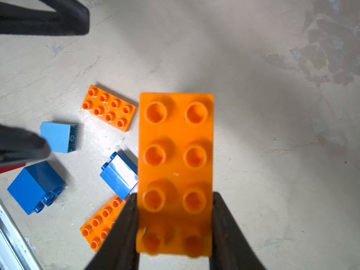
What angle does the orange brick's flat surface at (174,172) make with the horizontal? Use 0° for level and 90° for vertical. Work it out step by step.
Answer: Normal (right, down, forward): x=0.00, y=0.06, z=-1.00
Up: x=-0.09, y=0.11, z=-0.99
Result: 6 deg.
